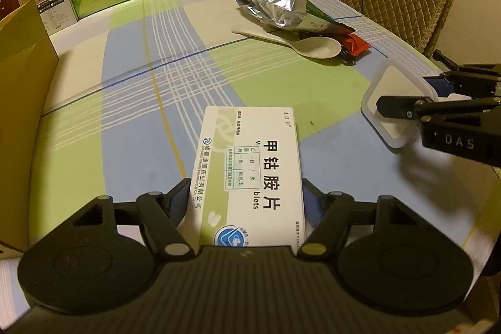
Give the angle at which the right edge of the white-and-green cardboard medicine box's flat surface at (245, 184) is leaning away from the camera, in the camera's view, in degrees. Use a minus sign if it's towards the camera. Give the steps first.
Normal (right, down, forward): (-0.01, -0.49, -0.87)
Result: -2
